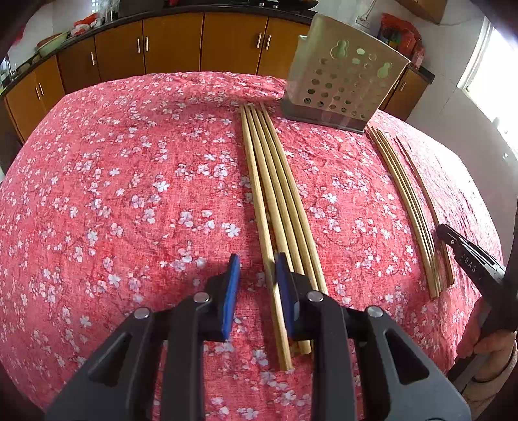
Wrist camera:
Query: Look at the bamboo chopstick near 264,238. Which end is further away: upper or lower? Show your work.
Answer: Ends: upper 241,105; lower 286,370
Axis, lower to upper (right, down, forward): (-0.14, -0.86, 0.48)
Result: the upper end
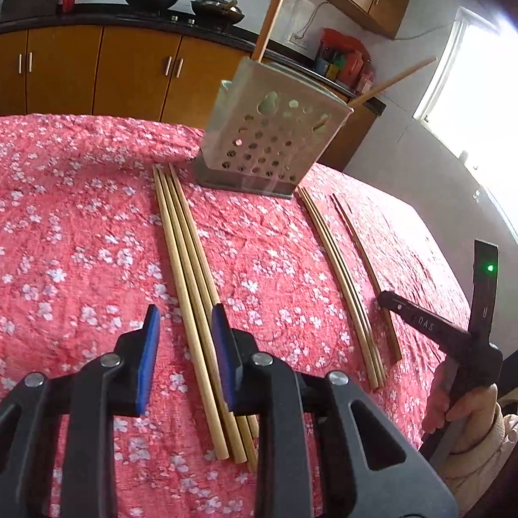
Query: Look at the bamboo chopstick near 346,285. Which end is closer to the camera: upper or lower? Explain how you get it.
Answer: Ends: lower 376,388; upper 299,186
Axis, upper to lower (right, down, forward): (0.23, 0.81, -0.54)
Result: the lower end
